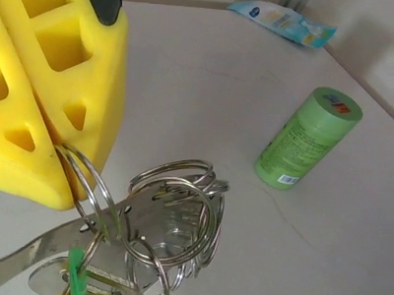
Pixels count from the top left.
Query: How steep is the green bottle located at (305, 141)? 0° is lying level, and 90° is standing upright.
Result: 89 degrees
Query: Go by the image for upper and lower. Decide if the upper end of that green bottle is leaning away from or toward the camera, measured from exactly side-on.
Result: toward
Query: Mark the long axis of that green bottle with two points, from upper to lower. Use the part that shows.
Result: (346, 95) and (267, 183)
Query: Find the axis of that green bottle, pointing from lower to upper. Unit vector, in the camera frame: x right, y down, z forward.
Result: [0.40, -0.68, -0.61]
